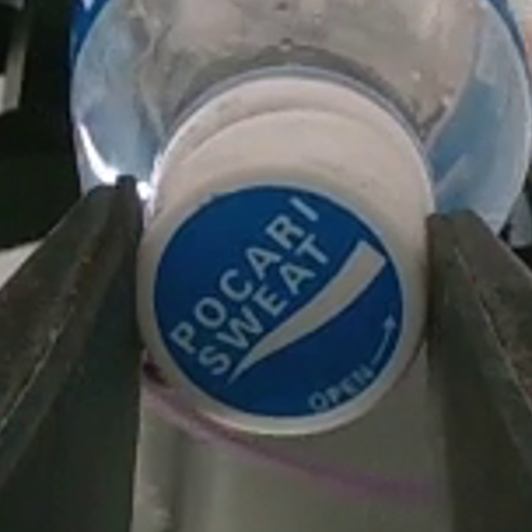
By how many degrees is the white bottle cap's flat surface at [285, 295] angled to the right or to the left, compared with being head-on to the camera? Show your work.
Normal (right, down, forward): x=-0.08, y=0.37, z=-0.93
Result: 4° to the left.

